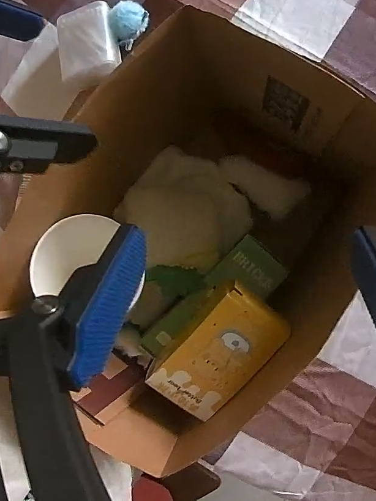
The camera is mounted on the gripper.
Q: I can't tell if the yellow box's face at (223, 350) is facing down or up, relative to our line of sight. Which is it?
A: down
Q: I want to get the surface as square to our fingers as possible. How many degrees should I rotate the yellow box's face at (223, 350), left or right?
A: turn it left by 8°
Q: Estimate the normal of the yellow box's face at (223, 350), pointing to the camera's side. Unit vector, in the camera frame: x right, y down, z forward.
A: [-0.02, 0.13, -0.99]
